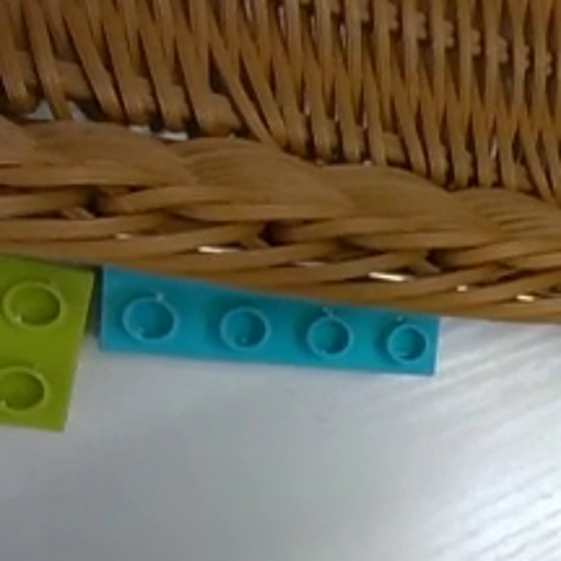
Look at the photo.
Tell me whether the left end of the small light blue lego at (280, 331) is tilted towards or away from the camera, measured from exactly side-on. Towards.
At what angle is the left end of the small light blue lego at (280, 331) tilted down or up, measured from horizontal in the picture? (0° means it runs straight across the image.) 6° up.
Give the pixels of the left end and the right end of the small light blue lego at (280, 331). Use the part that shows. (99, 312) and (437, 347)
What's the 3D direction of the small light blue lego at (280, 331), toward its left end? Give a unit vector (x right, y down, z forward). [-0.98, -0.10, -0.15]
